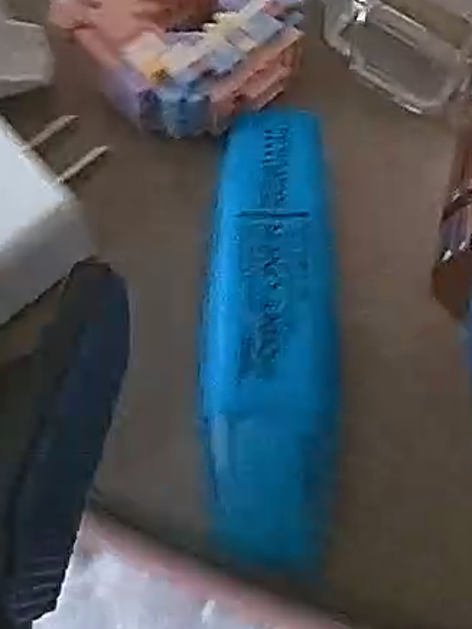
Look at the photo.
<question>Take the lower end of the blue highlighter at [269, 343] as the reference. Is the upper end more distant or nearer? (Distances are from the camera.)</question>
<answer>more distant</answer>
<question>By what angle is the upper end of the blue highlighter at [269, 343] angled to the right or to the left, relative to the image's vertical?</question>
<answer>0°</answer>
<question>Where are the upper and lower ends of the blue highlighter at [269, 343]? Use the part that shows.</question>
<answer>[270, 110] and [269, 575]</answer>
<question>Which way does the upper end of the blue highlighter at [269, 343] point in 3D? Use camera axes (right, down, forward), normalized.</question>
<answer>[0.03, -0.88, 0.48]</answer>
